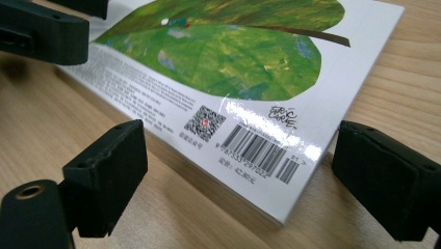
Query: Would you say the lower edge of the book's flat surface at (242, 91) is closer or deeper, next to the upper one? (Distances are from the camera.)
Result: Closer.
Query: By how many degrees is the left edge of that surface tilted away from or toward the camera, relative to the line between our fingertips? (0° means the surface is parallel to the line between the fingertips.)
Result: Away by 11°.
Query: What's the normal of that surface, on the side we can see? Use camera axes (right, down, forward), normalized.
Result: (-0.18, -0.43, -0.89)
